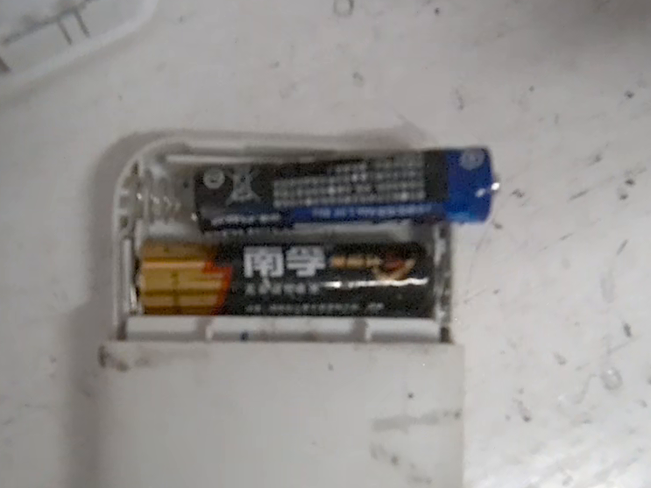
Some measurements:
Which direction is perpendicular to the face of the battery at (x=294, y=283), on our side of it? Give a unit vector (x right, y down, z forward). (0.13, -0.17, -0.98)
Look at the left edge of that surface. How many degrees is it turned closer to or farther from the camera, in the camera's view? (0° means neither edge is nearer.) Closer by 5 degrees
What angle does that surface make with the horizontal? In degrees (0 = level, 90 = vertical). 1 degree
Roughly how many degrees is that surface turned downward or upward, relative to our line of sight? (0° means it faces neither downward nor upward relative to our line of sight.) Up by 6 degrees
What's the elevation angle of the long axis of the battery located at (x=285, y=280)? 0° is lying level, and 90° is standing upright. 1 degree
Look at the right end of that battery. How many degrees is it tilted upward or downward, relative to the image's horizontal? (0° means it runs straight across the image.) Up by 1 degree
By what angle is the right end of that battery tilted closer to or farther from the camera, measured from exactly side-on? Farther by 4 degrees
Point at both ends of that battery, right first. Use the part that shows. (x=435, y=277) and (x=136, y=282)
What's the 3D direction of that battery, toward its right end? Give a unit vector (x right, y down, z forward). (0.99, 0.00, 0.13)
